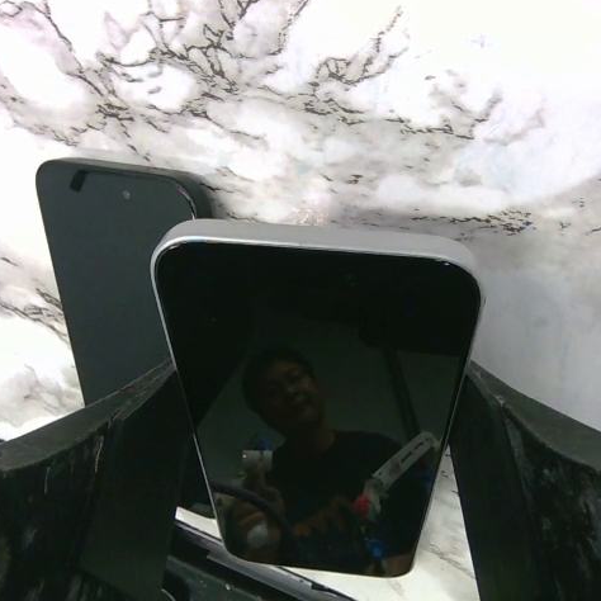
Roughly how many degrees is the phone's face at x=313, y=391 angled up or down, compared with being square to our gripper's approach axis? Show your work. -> Normal (right, down, forward): x=-0.18, y=0.56, z=-0.81
Fingers: x=0.05, y=-0.77, z=0.64
Result: Up by 16 deg
